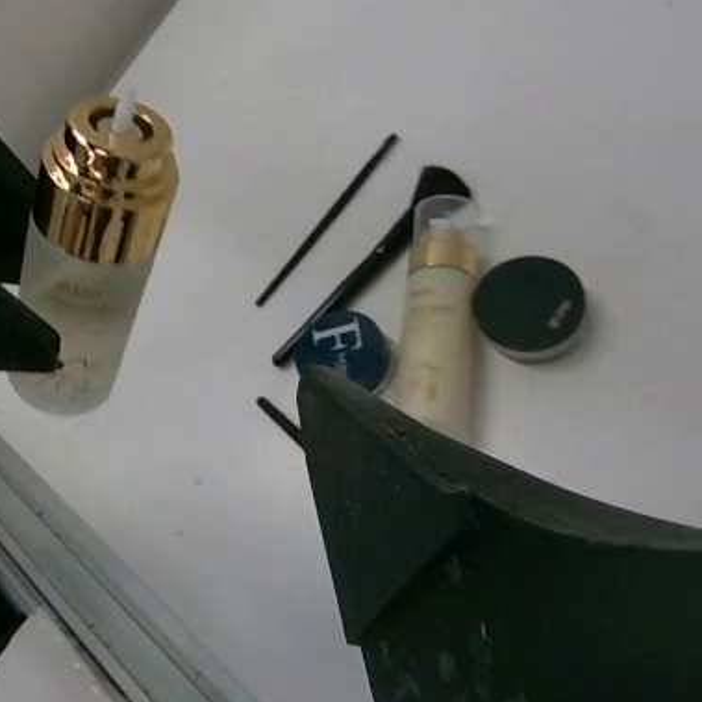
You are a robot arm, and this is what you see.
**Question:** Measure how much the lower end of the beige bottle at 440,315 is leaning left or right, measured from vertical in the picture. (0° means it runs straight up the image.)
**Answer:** 2° left

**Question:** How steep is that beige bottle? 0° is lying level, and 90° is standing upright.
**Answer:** 1°

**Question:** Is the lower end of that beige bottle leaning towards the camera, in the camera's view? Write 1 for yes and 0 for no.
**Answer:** 1

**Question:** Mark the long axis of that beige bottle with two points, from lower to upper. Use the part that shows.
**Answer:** 435,436 and 445,195

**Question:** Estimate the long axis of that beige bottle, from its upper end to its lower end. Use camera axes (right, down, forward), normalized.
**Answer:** x=-0.10, y=0.91, z=-0.41

